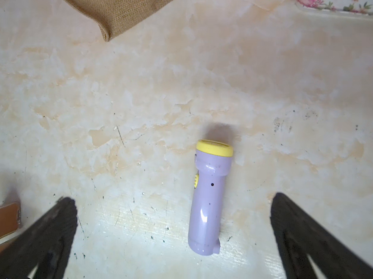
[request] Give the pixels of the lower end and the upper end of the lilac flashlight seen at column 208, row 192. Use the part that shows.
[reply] column 202, row 255 and column 214, row 141
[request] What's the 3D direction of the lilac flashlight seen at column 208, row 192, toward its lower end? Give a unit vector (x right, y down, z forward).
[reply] (-0.13, 0.98, 0.15)
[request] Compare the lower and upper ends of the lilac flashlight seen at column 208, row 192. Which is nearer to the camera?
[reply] Upper.
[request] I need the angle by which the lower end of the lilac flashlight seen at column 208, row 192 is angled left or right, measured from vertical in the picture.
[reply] Left by 6°.
